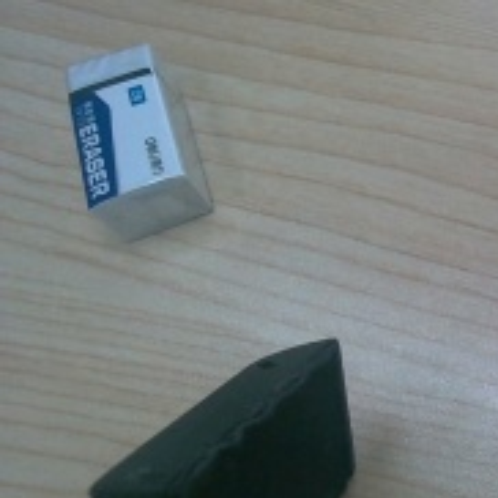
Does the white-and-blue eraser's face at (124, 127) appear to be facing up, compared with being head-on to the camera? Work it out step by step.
Normal (right, down, forward): x=-0.42, y=-0.55, z=-0.72
Result: Yep.
